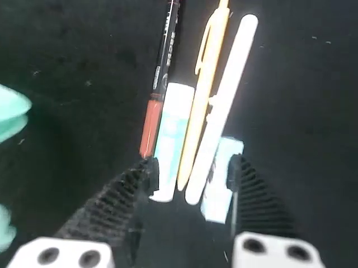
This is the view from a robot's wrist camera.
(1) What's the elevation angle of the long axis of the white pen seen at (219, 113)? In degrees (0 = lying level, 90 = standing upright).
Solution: 2 degrees
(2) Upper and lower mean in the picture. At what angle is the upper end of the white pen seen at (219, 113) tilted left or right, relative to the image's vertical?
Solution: 18 degrees right
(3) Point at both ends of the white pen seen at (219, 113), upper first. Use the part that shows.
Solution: (253, 14) and (189, 204)
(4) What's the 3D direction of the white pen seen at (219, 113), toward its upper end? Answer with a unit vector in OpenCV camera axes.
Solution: x=0.31, y=-0.95, z=-0.06
